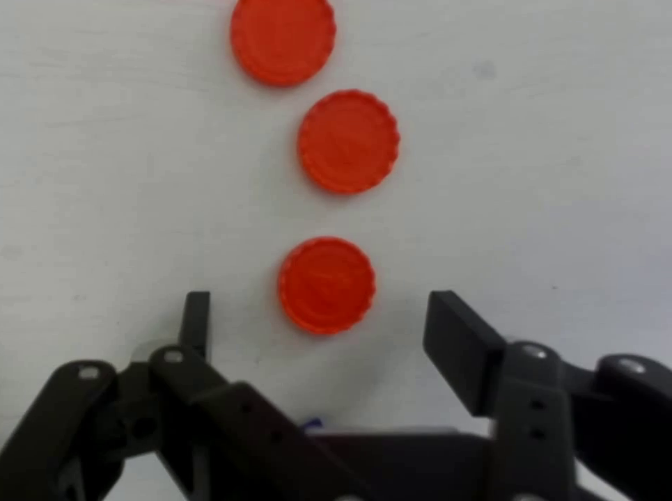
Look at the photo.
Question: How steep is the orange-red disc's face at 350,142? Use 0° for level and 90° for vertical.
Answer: 2 deg.

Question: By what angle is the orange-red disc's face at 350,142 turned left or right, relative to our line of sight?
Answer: 18 deg right.

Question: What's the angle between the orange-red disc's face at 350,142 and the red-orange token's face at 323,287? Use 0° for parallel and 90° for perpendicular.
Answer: 1 deg.

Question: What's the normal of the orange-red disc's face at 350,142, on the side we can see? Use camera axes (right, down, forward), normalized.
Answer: (0.29, 0.10, -0.95)

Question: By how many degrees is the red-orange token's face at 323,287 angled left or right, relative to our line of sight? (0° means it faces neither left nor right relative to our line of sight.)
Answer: 16 deg right.

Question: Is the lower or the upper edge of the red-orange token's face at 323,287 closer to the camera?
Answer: The upper edge.

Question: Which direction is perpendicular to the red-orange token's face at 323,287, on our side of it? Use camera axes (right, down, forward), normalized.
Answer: (0.29, 0.08, -0.95)

